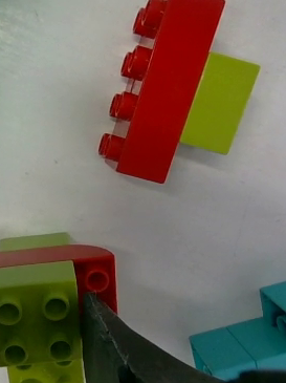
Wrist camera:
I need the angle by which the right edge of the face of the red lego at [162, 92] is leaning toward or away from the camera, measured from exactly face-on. Away by 15°
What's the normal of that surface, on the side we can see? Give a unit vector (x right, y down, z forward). [0.22, 0.19, -0.96]
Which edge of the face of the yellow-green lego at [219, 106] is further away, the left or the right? Right
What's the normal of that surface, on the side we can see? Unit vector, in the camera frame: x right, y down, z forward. [0.24, 0.18, -0.95]
